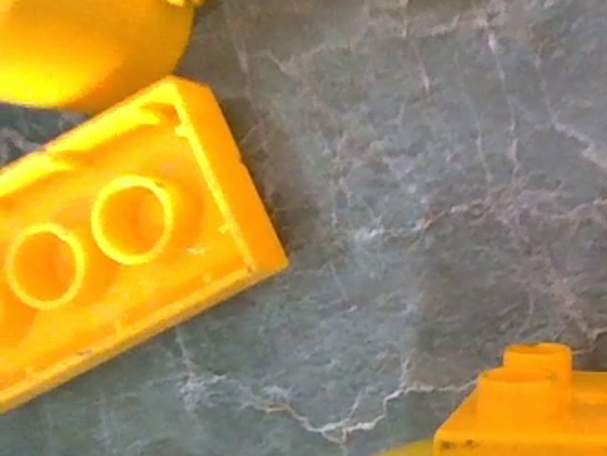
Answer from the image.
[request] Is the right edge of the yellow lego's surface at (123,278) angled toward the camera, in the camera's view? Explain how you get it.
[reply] Normal (right, down, forward): x=-0.48, y=0.05, z=-0.88
Result: Yes.
